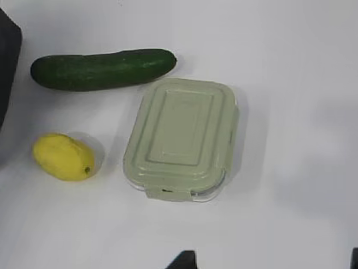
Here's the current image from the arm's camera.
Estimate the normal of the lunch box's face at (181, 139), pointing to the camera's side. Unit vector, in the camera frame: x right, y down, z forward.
[-0.15, -0.58, -0.80]
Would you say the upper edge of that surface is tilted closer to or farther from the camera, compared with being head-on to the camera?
farther
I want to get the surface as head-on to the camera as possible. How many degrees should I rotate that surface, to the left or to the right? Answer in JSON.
{"turn": "right", "degrees": 10}
